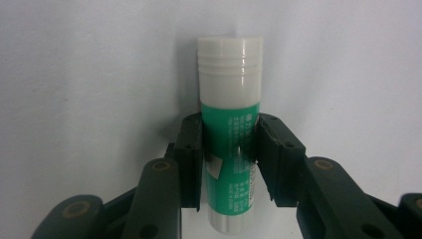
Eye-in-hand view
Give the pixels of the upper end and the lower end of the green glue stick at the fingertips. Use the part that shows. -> 231,37 and 227,234
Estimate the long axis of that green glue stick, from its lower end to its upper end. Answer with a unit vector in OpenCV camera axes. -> (-0.01, -0.95, -0.32)
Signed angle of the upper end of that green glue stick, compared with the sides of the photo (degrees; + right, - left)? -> 1
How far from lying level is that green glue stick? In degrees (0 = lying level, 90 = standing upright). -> 5 degrees
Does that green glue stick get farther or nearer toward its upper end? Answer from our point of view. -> Nearer
